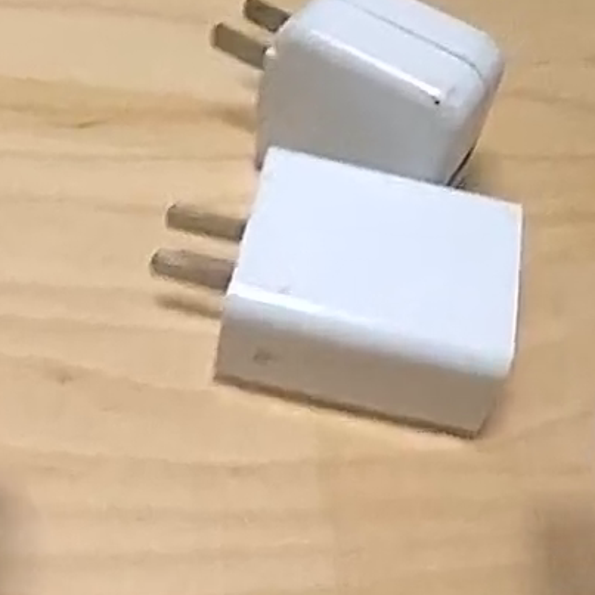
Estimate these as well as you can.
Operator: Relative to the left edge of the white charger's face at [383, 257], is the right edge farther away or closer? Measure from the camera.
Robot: Farther away.
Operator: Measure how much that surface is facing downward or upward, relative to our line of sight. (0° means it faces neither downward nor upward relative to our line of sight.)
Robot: Upward by 40°.
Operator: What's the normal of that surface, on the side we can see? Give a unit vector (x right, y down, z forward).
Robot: x=0.12, y=-0.60, z=-0.79
